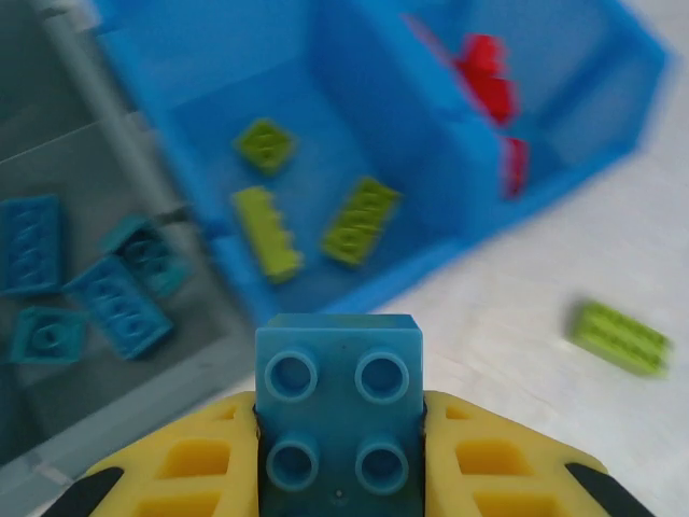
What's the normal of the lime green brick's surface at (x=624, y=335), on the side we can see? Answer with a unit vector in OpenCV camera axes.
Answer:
(0.07, -0.22, -0.97)
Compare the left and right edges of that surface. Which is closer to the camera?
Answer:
the left edge
